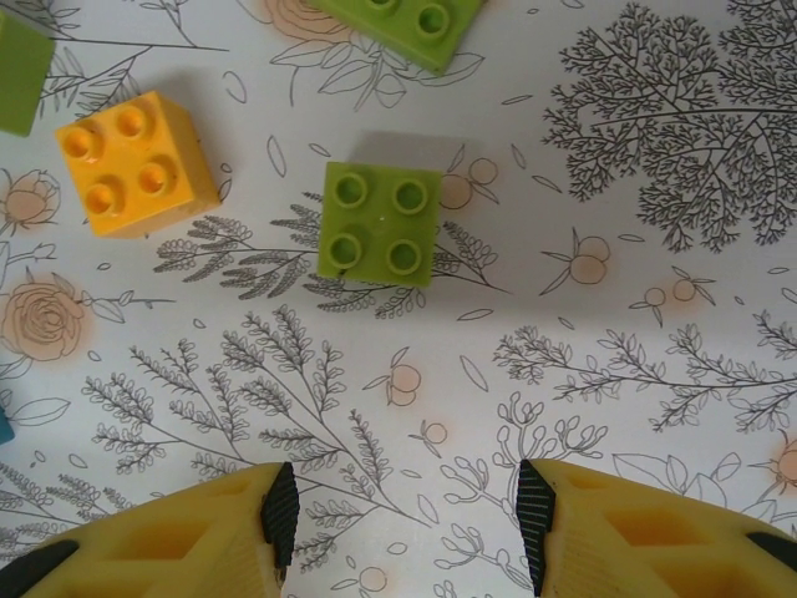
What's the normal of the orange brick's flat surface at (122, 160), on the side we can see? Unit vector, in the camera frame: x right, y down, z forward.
x=-0.05, y=0.08, z=-1.00
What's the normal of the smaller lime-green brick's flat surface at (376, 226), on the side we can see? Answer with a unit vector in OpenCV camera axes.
x=-0.06, y=0.09, z=-0.99
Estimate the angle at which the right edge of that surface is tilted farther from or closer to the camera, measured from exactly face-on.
closer by 6°
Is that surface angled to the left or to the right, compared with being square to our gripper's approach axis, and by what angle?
left by 3°
